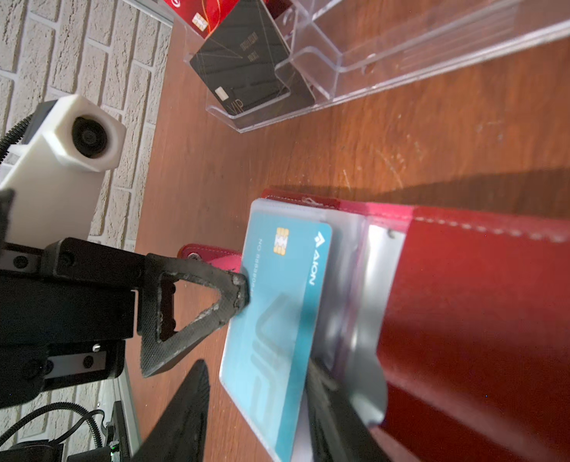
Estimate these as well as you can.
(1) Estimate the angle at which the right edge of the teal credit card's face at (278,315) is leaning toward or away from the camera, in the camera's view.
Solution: 47 degrees toward the camera.
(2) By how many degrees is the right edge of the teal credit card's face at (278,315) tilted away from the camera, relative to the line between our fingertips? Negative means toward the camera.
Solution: -52
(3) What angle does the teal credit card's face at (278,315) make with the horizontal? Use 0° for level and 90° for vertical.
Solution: 4 degrees.
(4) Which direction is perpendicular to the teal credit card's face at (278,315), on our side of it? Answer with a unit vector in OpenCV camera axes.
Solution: [-0.72, -0.14, -0.68]
